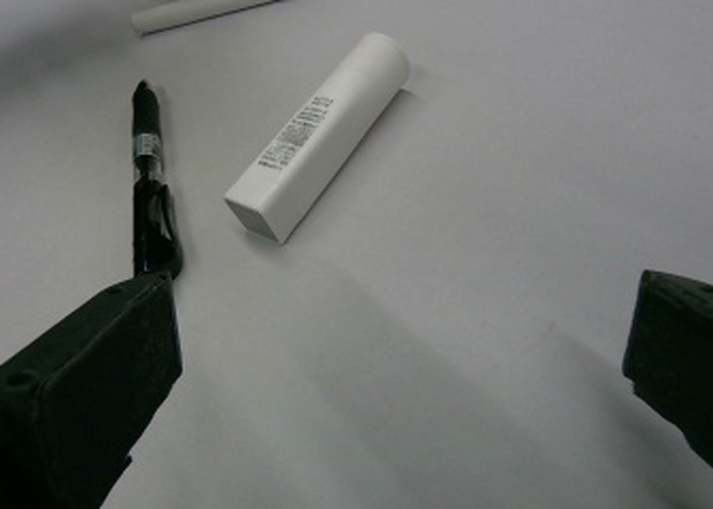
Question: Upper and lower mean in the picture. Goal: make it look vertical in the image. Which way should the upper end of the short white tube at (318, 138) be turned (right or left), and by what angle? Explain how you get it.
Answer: Ends: upper (393, 41); lower (249, 229)
Result: Turn it 38° left

